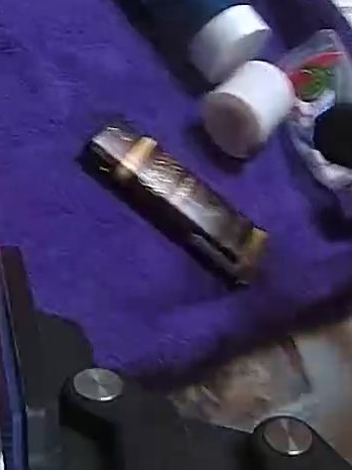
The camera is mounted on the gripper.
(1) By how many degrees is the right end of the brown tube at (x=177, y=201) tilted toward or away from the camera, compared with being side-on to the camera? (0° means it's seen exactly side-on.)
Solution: 3 degrees away from the camera
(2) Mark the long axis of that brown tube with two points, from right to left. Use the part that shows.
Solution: (x=257, y=270) and (x=95, y=132)
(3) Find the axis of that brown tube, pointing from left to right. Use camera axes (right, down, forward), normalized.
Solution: [0.76, 0.64, 0.09]
